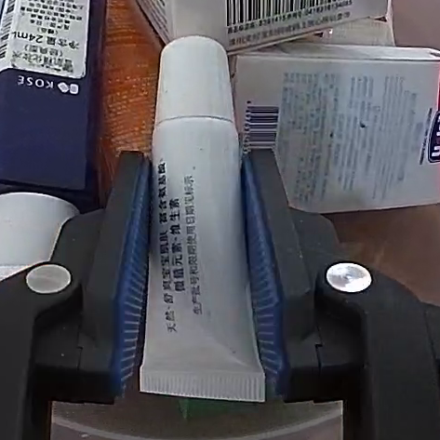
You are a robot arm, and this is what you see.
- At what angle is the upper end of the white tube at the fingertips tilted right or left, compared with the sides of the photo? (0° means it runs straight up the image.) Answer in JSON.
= {"direction": "left", "degrees": 1}
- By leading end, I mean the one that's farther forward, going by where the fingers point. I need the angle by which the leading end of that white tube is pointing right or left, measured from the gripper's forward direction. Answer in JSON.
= {"direction": "none", "degrees": 0}
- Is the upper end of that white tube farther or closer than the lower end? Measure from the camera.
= farther
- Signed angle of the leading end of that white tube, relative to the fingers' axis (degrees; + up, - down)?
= 26
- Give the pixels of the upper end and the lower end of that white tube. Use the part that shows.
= (x=194, y=36) and (x=199, y=405)
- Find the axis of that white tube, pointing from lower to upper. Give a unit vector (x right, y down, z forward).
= x=-0.04, y=-0.88, z=0.48
